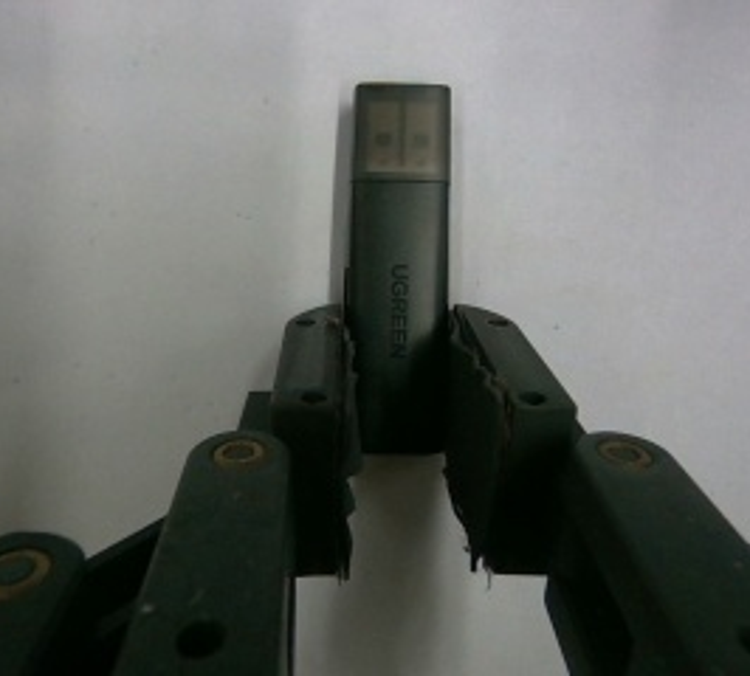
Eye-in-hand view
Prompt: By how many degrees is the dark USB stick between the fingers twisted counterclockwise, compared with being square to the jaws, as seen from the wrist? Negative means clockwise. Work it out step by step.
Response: Ends: upper x=396, y=84; lower x=402, y=452
Axis, lower to upper (right, down, forward): x=-0.02, y=-1.00, z=-0.05
Fingers: x=-0.06, y=-0.30, z=0.95
Result: 1

